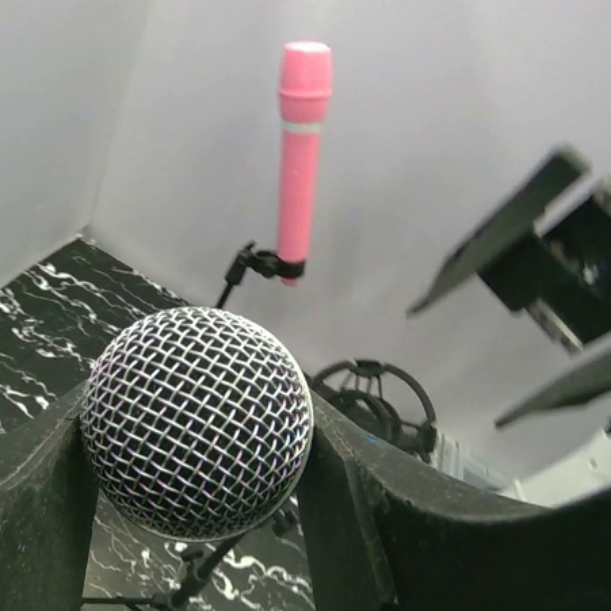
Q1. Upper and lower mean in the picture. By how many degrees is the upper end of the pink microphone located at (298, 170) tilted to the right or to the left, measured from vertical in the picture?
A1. to the right by 5 degrees

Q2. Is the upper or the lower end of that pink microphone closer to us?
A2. the upper end

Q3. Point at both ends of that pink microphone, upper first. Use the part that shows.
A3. (309, 42) and (289, 284)

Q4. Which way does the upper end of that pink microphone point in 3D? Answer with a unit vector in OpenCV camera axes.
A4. (0.09, -0.83, -0.56)

